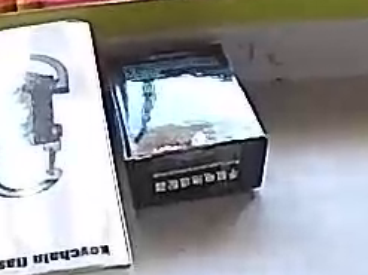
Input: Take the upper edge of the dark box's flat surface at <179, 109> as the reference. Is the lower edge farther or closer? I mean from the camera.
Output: Closer
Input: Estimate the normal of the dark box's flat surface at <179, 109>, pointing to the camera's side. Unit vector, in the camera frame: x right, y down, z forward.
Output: (-0.02, -0.81, -0.58)
